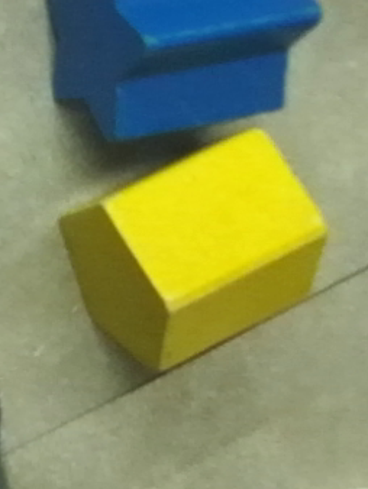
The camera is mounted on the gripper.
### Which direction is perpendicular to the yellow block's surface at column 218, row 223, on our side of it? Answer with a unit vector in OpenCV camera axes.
x=0.28, y=-0.32, z=-0.90

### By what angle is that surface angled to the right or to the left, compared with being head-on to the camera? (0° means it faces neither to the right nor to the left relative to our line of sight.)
19 deg to the right.

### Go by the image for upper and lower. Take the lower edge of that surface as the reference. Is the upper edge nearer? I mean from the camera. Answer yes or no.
No.

